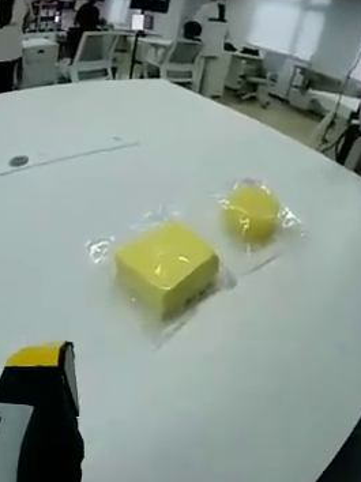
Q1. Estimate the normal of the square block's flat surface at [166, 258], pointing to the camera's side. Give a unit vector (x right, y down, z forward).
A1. (0.11, -0.74, -0.66)

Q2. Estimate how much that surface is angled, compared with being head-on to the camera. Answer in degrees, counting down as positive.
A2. -45

